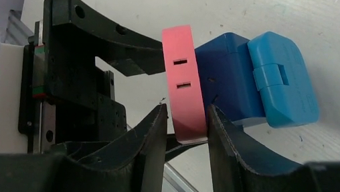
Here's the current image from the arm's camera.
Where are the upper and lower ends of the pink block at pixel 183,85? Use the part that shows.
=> 174,27 and 192,143
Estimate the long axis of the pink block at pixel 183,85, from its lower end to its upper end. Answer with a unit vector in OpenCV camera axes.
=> (-0.15, -0.97, 0.19)
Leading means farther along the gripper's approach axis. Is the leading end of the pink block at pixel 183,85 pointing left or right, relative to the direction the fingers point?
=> Left.
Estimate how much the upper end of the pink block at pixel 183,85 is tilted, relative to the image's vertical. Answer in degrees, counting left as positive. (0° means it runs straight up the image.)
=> 9
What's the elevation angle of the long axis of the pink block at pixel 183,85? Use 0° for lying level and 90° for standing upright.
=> 7 degrees.
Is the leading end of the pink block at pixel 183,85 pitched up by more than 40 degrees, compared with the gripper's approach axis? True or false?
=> False.
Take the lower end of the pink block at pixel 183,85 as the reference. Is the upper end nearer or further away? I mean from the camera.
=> Further away.
